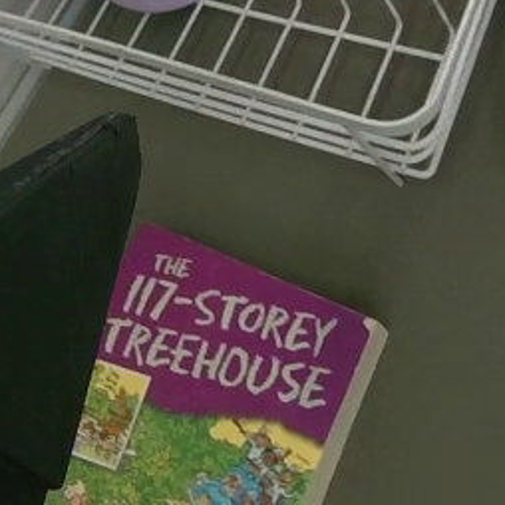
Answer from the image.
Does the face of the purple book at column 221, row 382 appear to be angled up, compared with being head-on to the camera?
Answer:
Yep
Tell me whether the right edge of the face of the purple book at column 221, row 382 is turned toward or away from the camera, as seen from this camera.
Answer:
Toward
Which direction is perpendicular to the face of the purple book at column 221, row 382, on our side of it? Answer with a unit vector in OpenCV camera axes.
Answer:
[-0.32, -0.28, -0.91]
